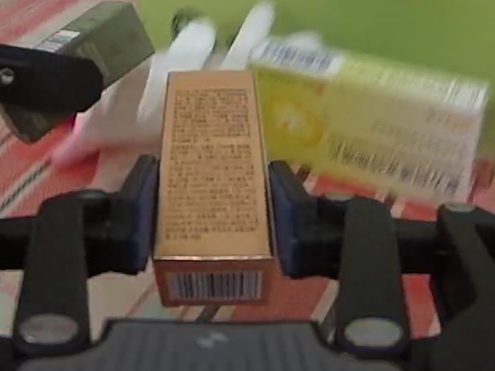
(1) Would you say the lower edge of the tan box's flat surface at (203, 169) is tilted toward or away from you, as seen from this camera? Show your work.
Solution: Normal (right, down, forward): x=-0.01, y=-0.66, z=-0.75
Result: toward
